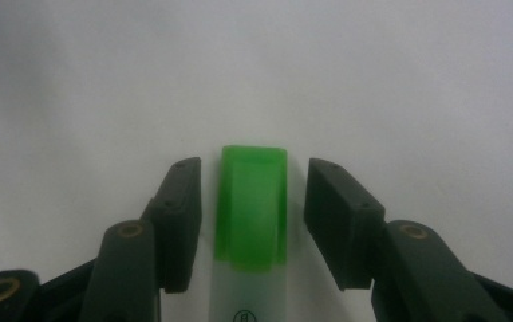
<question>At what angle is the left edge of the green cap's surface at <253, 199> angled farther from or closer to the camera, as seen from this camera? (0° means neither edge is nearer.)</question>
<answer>closer to the camera by 7 degrees</answer>
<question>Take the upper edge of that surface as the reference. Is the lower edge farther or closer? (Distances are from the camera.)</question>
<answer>closer</answer>
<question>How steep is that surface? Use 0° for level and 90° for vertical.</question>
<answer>6 degrees</answer>
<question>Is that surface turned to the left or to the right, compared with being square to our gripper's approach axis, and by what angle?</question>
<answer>to the right by 3 degrees</answer>
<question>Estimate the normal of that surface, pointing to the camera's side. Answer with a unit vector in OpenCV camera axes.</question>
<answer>(0.13, -0.33, -0.94)</answer>
